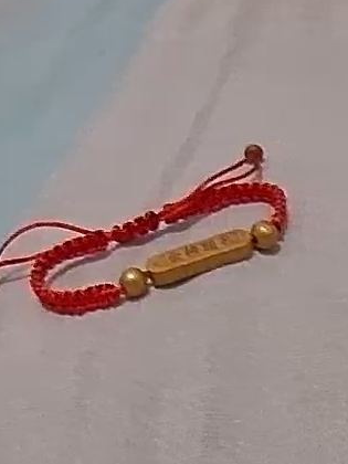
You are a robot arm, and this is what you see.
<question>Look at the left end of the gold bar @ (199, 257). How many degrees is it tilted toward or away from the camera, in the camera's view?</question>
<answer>7° toward</answer>
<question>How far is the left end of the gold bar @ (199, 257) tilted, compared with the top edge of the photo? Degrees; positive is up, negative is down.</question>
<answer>-19</answer>
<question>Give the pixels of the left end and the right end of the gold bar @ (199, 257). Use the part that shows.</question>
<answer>(146, 276) and (252, 240)</answer>
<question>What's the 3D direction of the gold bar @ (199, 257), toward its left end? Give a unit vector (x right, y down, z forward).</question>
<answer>(-0.94, 0.31, -0.10)</answer>
